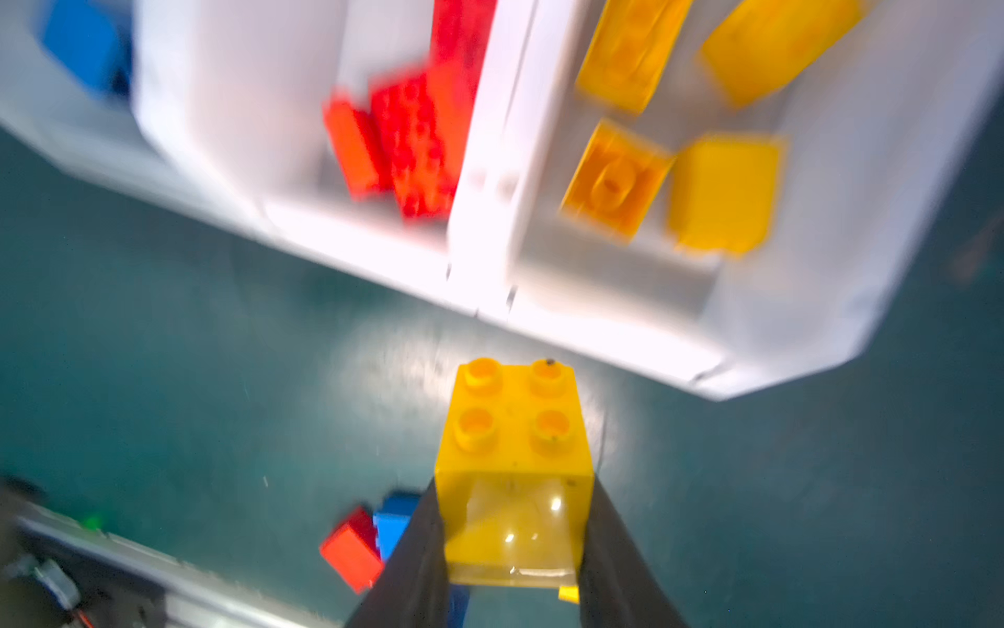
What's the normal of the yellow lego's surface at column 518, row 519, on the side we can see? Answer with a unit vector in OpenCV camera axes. x=-0.02, y=0.34, z=-0.94
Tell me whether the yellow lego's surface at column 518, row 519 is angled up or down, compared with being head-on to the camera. down
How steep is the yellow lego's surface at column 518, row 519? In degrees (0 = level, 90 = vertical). 9 deg
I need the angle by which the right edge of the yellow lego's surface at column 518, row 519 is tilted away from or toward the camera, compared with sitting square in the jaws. 2 deg toward
